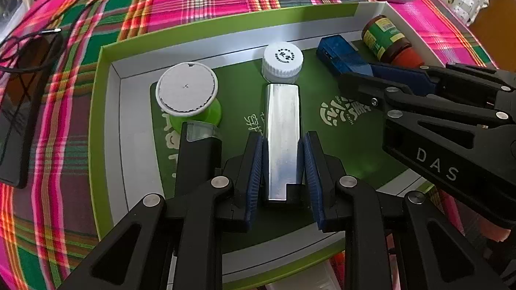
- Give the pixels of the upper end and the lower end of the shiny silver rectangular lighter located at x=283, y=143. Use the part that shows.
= x=283, y=83 and x=283, y=203
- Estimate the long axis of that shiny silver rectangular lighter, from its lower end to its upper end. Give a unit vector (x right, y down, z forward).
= (0.06, -0.92, 0.38)
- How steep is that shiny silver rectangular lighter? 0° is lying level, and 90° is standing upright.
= 1°
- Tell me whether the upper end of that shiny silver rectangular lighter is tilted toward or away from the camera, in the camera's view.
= away from the camera
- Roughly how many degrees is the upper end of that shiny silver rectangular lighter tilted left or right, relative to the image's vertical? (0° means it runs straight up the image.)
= 0°
